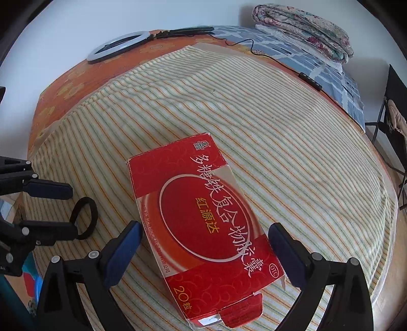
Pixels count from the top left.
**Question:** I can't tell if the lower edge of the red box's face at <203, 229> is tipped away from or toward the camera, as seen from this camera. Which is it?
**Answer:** toward

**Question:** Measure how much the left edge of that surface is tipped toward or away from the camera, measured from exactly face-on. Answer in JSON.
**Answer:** {"direction": "toward", "degrees": 3}

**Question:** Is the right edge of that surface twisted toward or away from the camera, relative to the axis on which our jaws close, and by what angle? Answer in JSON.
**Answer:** {"direction": "away", "degrees": 3}

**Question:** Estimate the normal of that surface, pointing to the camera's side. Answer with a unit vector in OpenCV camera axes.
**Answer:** x=0.05, y=-0.53, z=-0.85

